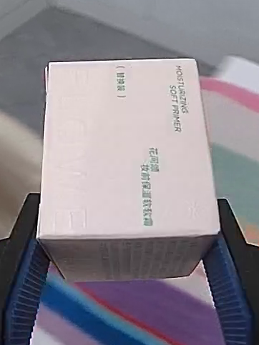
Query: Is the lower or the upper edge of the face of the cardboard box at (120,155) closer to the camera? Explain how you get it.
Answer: Normal (right, down, forward): (0.00, -0.39, -0.92)
Result: Lower
